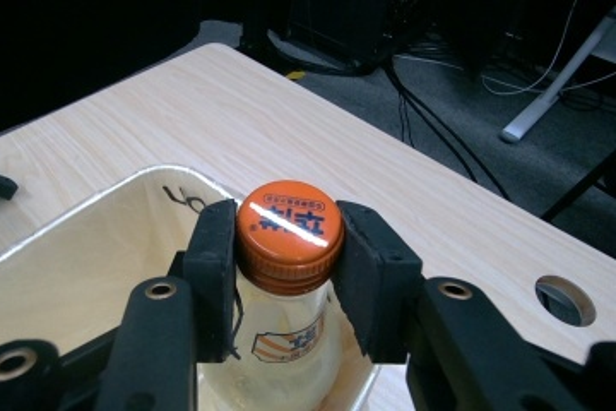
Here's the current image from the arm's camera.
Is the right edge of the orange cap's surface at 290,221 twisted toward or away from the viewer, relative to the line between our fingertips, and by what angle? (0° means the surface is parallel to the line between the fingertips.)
1 degree away from the viewer
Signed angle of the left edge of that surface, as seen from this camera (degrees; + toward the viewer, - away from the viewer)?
7
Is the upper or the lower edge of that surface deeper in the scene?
the upper edge
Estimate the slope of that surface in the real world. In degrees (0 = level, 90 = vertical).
4 degrees
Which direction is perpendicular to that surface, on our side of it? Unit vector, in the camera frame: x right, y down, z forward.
x=0.13, y=-0.68, z=-0.72
